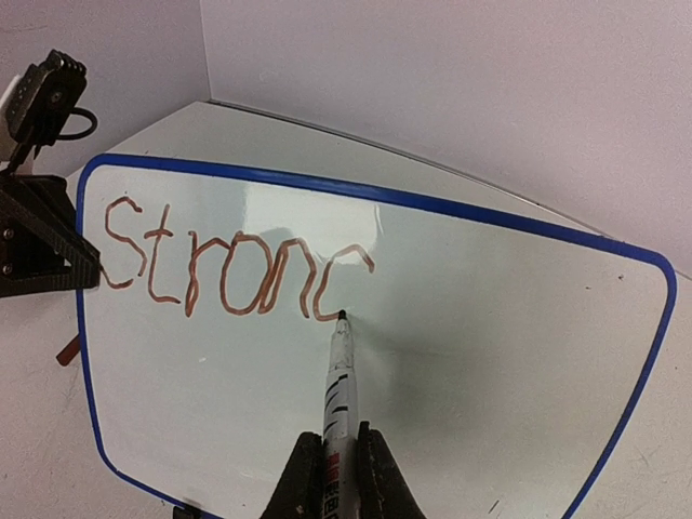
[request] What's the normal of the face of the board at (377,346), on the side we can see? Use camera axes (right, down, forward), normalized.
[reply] x=-0.13, y=0.24, z=-0.96
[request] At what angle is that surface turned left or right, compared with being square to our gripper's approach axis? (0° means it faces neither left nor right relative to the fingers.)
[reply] left by 9 deg
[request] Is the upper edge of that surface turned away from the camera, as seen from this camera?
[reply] no
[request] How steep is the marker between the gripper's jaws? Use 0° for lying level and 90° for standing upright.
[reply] 24 deg
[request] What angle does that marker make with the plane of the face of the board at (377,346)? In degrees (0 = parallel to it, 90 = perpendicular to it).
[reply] 79 deg
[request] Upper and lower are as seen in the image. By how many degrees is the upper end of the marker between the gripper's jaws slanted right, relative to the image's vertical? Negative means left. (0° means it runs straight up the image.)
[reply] 0
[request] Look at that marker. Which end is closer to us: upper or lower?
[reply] lower
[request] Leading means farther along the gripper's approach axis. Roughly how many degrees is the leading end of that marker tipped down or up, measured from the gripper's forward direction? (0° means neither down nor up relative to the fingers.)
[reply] down by 5 deg
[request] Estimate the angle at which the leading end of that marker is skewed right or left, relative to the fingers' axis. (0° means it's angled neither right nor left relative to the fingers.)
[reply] right by 1 deg
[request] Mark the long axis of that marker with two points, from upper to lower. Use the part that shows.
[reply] (340,310) and (339,518)
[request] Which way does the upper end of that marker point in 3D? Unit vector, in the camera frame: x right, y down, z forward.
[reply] x=-0.01, y=-0.36, z=0.93
